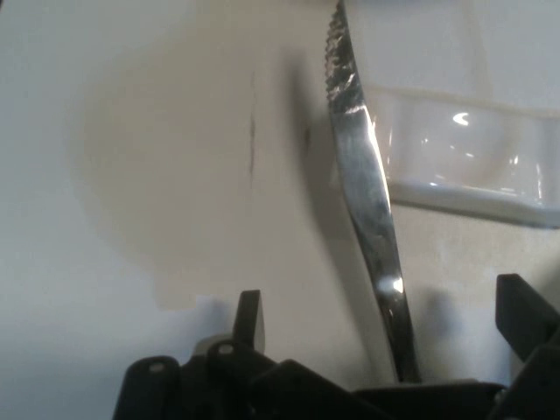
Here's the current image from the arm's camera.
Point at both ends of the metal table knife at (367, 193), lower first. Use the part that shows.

(410, 383) and (326, 5)

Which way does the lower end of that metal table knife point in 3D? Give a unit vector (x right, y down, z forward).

[0.22, 0.97, 0.03]

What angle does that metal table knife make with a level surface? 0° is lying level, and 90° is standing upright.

13 deg

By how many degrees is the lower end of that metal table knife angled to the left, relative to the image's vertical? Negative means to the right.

-12

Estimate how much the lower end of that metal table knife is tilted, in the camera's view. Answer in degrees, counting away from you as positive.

3

